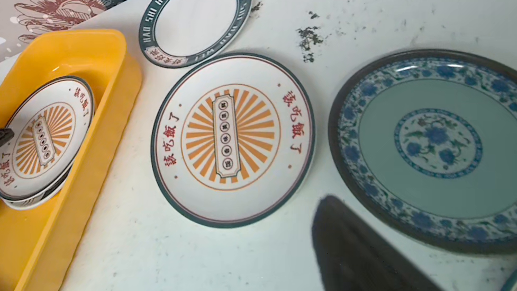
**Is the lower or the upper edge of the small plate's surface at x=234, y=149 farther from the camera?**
the upper edge

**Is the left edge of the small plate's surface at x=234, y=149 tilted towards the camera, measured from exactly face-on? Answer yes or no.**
no

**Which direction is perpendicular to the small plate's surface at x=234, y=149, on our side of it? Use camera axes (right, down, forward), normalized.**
[-0.31, -0.40, -0.86]

